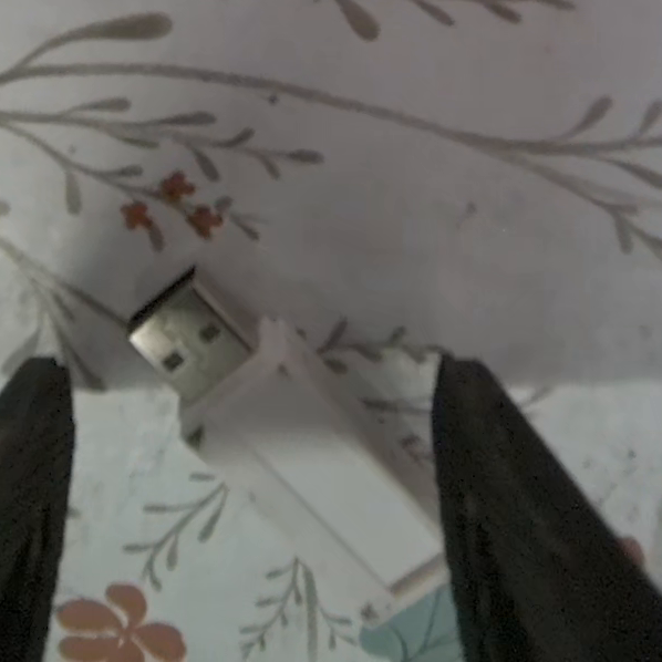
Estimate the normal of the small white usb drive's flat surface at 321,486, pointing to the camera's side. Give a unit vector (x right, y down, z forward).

[0.09, 0.62, -0.78]

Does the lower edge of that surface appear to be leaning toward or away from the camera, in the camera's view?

away from the camera

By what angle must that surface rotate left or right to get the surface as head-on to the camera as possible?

turn it 6 deg left

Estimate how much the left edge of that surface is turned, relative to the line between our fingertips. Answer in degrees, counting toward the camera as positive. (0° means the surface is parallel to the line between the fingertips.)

1

